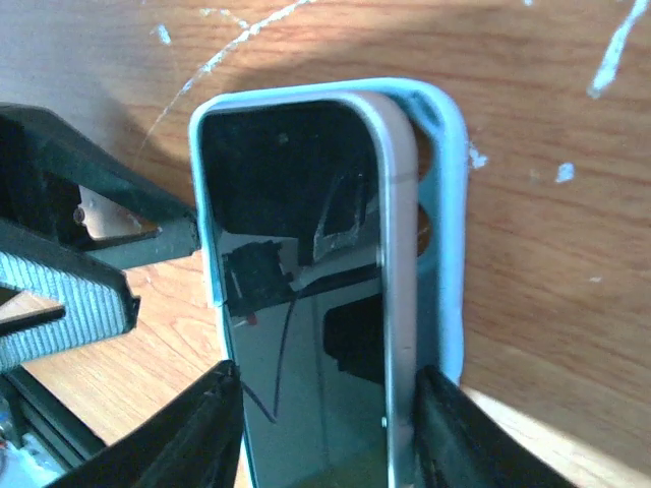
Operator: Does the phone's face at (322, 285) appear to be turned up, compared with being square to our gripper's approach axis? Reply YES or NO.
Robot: YES
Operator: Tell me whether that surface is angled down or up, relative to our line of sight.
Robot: down
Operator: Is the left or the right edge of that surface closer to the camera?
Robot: the right edge
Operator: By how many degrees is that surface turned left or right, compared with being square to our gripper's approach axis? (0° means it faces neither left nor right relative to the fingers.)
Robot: left by 31 degrees
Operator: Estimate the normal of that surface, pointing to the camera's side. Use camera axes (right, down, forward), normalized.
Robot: x=-0.52, y=0.22, z=-0.83
